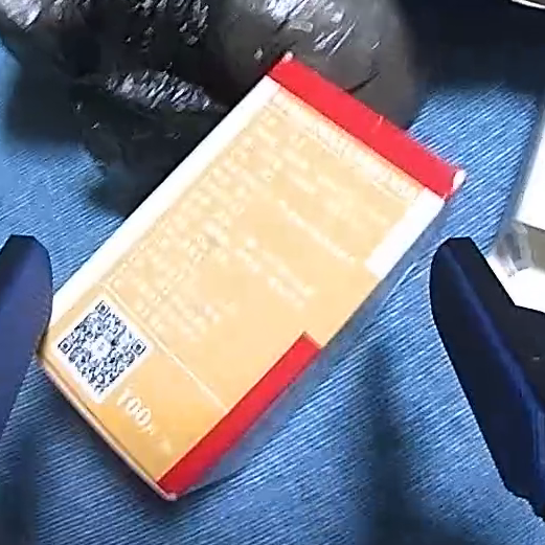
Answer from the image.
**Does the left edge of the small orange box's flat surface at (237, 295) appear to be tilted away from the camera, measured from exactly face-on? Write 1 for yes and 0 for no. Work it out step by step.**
Normal (right, down, forward): [-0.17, -0.19, -0.97]
Result: 1

